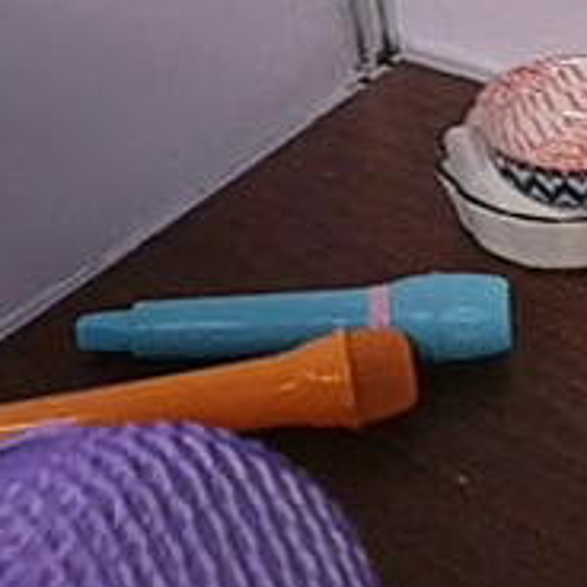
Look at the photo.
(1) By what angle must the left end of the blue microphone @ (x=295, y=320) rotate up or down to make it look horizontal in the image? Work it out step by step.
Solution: Ends: left (x=77, y=335); right (x=511, y=302)
Result: Turn it up by 4 degrees
